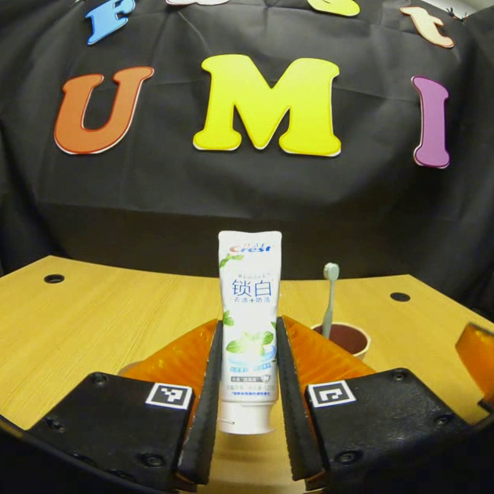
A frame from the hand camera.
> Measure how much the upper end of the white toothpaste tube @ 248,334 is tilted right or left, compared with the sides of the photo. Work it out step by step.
Ends: upper 248,231; lower 248,434
Result: 0 deg.
